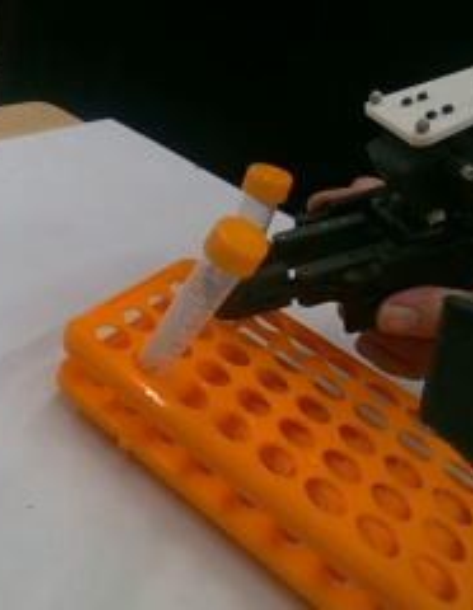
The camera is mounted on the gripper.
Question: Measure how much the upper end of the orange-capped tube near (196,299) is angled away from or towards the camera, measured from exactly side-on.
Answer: Towards by 42 deg.

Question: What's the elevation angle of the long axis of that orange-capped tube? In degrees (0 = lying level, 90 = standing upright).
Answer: 78 deg.

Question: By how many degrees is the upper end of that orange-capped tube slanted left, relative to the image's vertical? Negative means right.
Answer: -35

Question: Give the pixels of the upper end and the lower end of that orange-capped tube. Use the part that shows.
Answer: (249,223) and (145,373)

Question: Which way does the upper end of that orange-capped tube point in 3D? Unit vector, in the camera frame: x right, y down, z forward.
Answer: [0.47, -0.62, -0.63]

